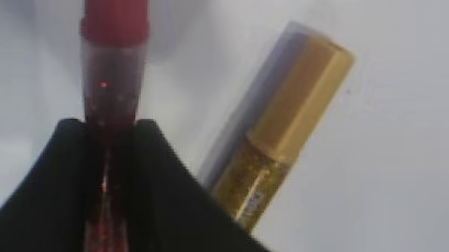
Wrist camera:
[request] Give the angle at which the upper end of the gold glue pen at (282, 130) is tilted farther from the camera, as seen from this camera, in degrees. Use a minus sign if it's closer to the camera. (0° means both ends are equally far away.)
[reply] -17
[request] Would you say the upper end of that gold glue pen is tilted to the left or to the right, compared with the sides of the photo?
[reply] Right
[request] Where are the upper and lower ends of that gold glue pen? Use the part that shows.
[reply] (337, 43) and (228, 217)
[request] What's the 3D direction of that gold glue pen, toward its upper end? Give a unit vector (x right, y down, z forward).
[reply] x=0.48, y=-0.81, z=-0.33
